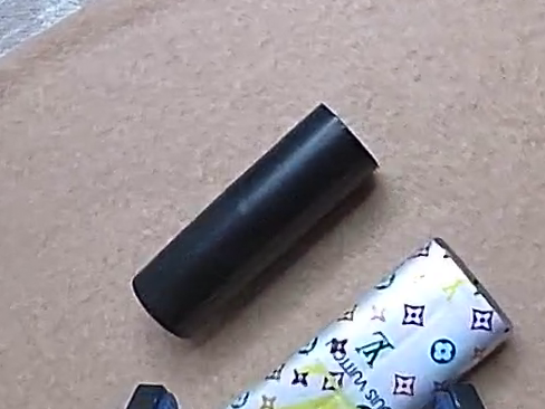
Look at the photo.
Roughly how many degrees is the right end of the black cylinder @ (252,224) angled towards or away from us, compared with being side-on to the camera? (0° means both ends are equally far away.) towards us by 8 degrees
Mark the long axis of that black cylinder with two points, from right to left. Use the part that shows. (353,133) and (151,316)
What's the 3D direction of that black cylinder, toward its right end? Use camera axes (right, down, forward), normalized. x=0.74, y=-0.67, z=-0.09
